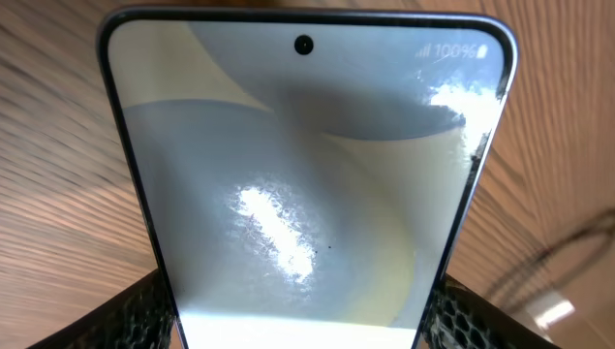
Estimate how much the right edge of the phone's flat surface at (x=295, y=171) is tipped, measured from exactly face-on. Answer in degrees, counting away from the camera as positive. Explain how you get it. Normal (right, down, forward): (-0.03, 0.47, -0.88)
Result: -4
